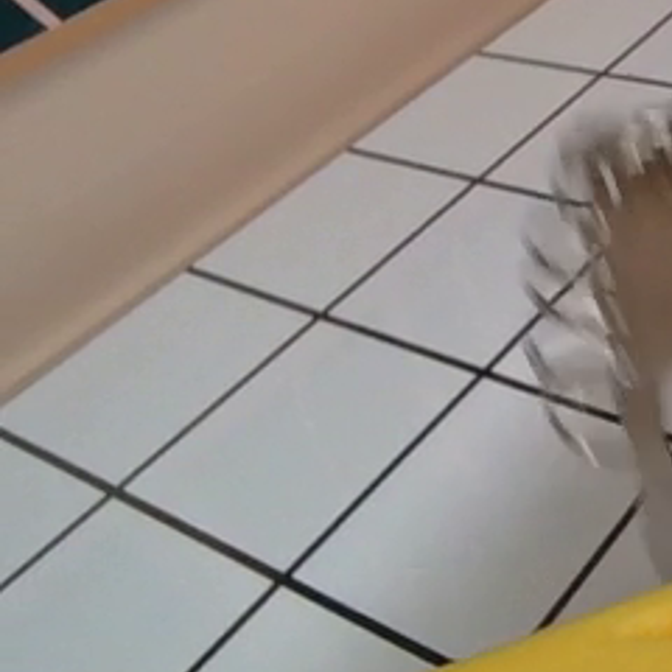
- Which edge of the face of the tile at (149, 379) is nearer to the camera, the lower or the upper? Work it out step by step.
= Normal (right, down, forward): (-0.42, -0.71, -0.56)
Result: the lower edge
